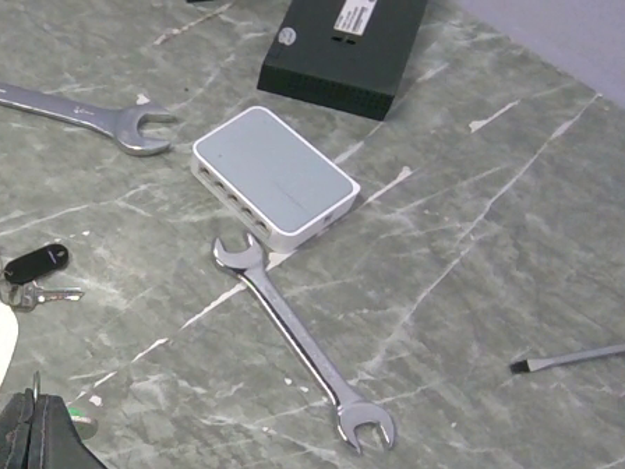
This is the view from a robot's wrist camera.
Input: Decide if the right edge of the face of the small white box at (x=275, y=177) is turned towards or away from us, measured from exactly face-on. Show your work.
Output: Normal (right, down, forward): x=0.25, y=-0.55, z=-0.80
Result: Away.
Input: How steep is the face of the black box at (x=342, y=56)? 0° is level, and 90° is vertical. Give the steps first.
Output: Normal (right, down, forward): x=0.23, y=-0.54, z=-0.81
Up: x=0.24, y=-0.55, z=-0.80
Result: 1 degree.
